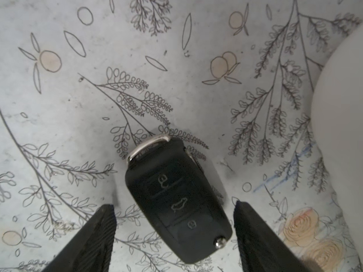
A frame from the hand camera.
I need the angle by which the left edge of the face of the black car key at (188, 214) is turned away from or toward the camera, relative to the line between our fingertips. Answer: 8° toward the camera
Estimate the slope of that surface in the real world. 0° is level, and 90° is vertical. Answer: 1°
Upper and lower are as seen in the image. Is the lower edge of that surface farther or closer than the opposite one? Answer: farther
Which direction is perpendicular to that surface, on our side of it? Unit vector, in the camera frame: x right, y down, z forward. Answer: [0.18, 0.43, -0.88]
